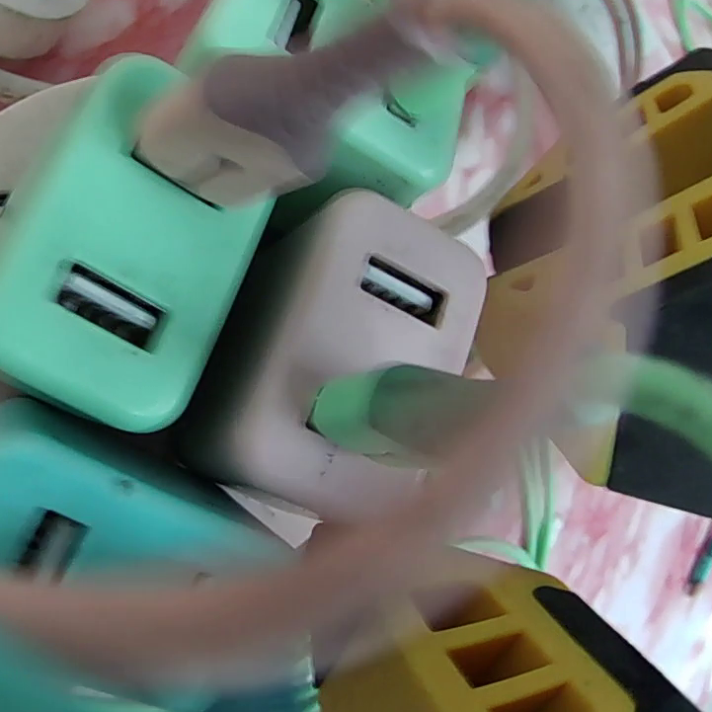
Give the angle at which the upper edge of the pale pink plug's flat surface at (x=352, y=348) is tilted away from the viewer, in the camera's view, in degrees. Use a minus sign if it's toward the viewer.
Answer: 2
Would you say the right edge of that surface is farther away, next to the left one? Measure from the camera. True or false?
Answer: true
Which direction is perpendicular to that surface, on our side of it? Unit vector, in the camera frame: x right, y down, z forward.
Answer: (0.50, -0.02, -0.87)
